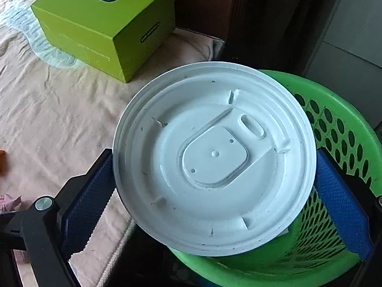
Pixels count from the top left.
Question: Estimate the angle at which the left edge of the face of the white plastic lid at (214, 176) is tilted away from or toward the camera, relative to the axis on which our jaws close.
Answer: 4 deg away from the camera

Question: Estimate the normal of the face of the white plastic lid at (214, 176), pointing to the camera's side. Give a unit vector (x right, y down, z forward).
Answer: (-0.13, -0.27, -0.95)

